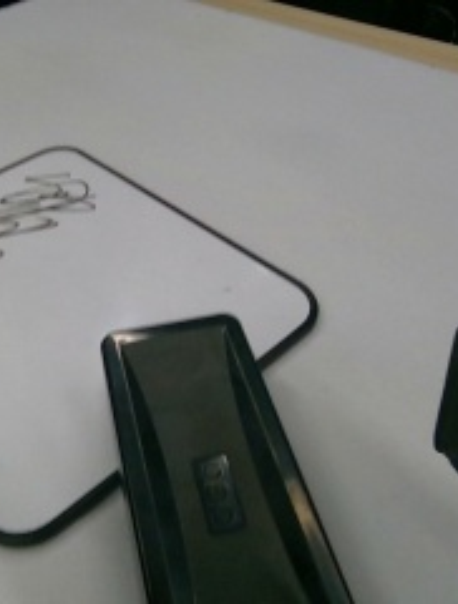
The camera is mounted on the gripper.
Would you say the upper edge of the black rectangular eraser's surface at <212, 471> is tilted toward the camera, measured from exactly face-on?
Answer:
No.
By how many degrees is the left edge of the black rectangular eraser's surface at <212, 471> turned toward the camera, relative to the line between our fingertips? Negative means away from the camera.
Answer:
-6
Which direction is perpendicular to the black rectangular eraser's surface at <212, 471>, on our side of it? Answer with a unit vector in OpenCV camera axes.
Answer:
(0.04, -0.68, -0.73)
